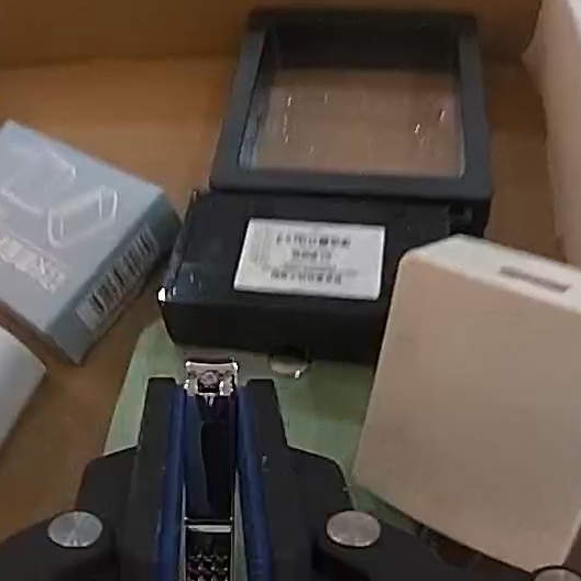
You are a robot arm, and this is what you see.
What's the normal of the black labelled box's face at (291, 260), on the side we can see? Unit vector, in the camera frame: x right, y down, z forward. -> [-0.08, -0.56, -0.82]
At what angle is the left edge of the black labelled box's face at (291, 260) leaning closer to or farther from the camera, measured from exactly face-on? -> farther from the camera by 6 deg
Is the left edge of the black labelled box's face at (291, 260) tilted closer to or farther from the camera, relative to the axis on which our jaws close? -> farther from the camera
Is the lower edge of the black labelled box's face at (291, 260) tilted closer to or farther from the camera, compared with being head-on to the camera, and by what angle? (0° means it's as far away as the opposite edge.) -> closer to the camera by 37 deg
